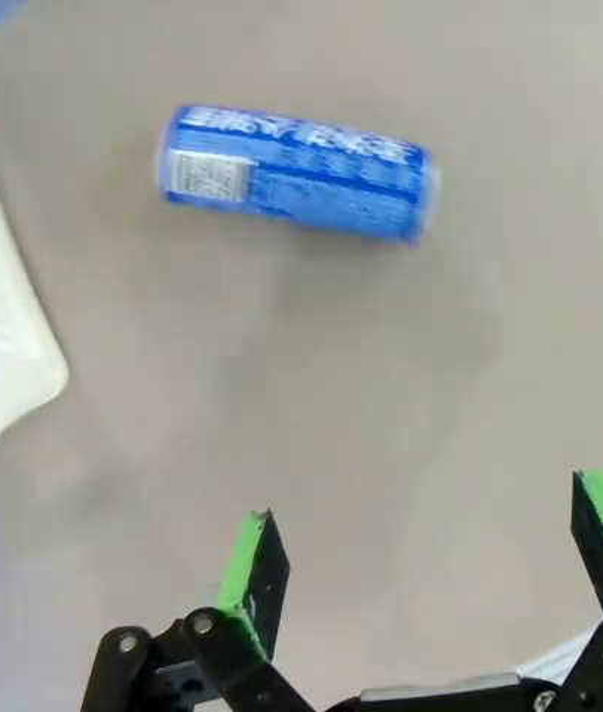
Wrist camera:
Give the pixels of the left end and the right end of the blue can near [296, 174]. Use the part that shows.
[161, 146] and [430, 209]
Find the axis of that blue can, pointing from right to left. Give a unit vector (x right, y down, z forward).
[-0.98, -0.20, -0.07]
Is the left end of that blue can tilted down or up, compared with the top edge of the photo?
Up.
